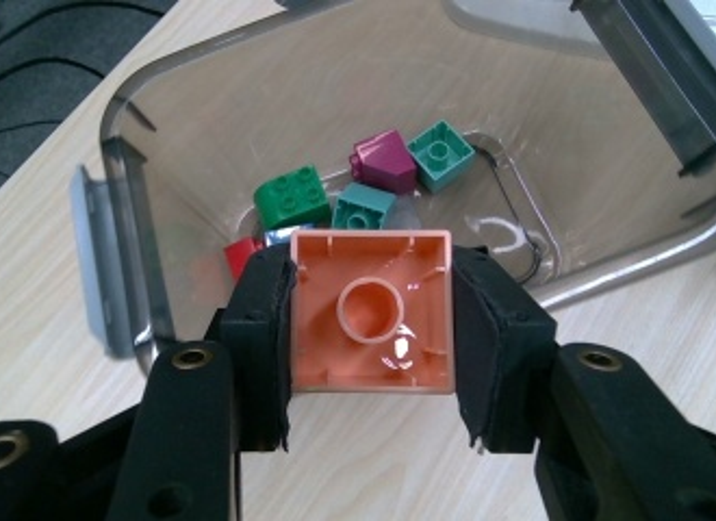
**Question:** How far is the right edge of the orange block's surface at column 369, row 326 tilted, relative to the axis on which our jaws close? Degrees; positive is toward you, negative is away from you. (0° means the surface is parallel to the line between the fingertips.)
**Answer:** 1

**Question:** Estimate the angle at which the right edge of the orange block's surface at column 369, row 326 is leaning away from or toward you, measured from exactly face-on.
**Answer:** away by 4 deg

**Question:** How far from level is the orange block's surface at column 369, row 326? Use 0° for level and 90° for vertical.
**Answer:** 7 deg

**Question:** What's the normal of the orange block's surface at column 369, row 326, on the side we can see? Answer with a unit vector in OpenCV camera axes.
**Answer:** (0.04, -0.26, -0.97)

